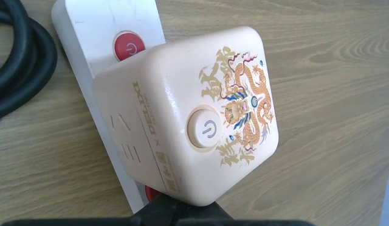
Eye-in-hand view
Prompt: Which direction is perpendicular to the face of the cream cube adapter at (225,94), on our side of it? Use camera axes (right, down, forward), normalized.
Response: [0.56, -0.03, -0.83]

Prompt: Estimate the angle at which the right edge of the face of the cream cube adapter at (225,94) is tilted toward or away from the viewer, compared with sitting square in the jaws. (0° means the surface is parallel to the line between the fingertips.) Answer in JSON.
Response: {"direction": "away", "degrees": 35}

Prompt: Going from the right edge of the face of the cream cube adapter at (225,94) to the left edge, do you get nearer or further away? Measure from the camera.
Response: nearer

